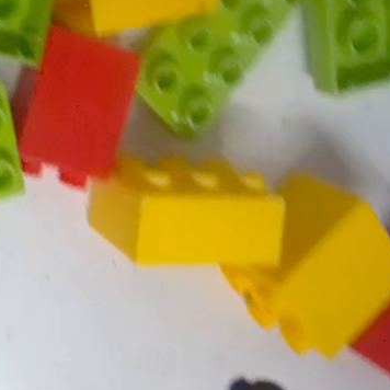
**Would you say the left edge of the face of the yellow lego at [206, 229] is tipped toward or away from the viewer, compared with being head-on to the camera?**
toward

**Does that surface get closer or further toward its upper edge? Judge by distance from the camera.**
closer

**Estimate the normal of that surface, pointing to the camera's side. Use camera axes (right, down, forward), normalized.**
[0.51, 0.32, -0.80]

